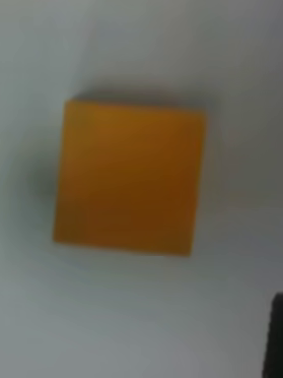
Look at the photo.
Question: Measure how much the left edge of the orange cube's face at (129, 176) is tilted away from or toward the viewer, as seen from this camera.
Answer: 3° toward.

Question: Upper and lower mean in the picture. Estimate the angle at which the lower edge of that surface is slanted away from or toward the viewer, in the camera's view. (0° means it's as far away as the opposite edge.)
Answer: 5° away.

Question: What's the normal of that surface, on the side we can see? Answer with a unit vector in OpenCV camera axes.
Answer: (0.07, 0.10, -0.99)

